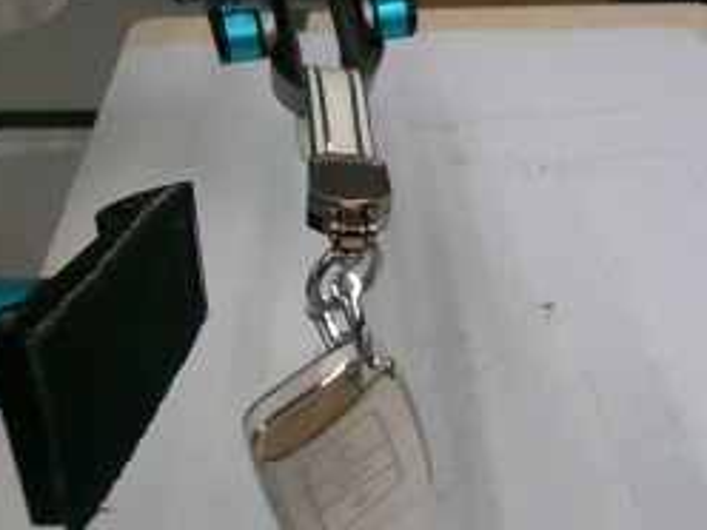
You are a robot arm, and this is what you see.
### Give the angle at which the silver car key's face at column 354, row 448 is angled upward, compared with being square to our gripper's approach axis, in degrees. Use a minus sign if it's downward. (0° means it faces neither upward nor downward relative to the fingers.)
-2

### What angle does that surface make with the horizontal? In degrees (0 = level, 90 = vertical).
70°

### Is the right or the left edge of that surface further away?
the right edge

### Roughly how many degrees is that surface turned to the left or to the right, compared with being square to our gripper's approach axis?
to the right by 25°

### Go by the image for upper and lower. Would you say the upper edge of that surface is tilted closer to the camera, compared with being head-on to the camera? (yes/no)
yes

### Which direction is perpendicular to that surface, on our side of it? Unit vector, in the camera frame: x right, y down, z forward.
[0.36, 0.41, -0.84]

